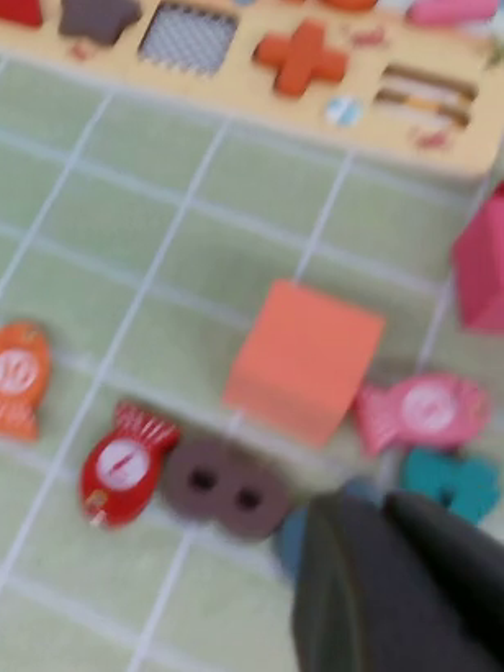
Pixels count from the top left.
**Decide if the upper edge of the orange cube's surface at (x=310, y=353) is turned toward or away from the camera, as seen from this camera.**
Away from the camera

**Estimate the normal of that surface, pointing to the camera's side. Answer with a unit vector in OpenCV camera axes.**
[0.17, -0.43, -0.88]

